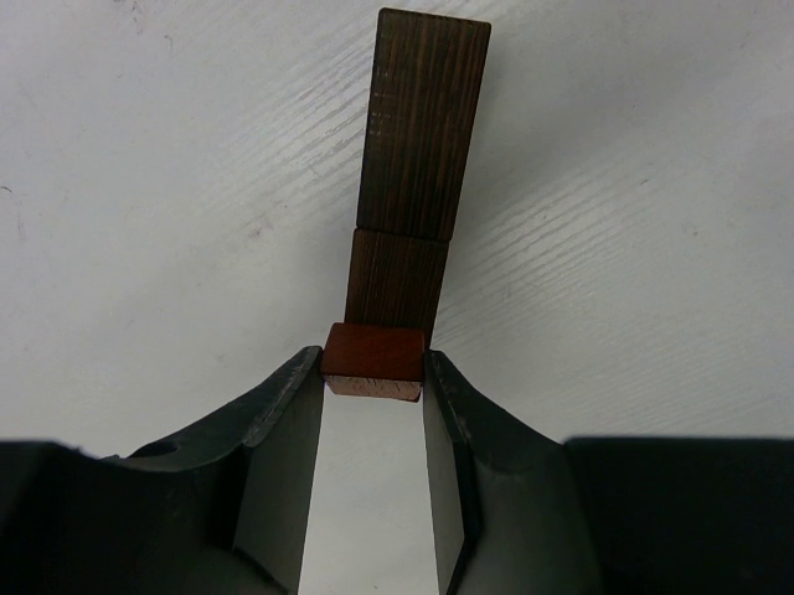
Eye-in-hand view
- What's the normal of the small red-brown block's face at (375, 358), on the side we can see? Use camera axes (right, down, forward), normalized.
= [0.03, -0.72, -0.69]
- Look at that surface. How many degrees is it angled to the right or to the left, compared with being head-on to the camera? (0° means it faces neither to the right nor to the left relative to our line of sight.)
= 0 degrees
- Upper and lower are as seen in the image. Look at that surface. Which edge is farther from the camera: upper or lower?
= upper
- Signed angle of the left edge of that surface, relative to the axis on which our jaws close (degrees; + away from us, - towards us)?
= -1
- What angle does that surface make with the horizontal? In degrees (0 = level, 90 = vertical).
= 69 degrees
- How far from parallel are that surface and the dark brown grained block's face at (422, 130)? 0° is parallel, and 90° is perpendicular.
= 69 degrees
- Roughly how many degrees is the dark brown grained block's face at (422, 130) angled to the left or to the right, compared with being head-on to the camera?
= 3 degrees left
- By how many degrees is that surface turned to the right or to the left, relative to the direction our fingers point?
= 6 degrees left
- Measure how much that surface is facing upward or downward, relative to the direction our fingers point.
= 27 degrees up
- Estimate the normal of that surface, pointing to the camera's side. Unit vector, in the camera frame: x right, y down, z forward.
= [-0.10, 0.38, -0.92]
